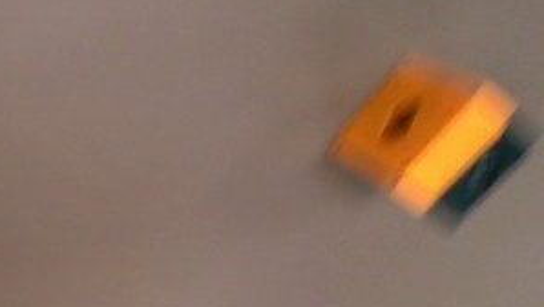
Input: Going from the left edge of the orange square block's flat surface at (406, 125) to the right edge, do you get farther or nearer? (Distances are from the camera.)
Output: Nearer
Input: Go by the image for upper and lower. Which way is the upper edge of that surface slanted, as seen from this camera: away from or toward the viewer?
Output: Away
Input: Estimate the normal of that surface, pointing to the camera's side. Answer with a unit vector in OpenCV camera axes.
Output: x=-0.64, y=-0.48, z=-0.60
